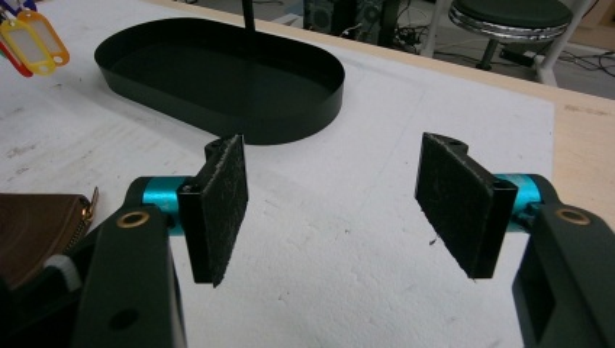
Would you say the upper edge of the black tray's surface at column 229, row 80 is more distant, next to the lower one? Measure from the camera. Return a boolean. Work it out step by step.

Normal (right, down, forward): (-0.01, -0.69, -0.73)
Result: True

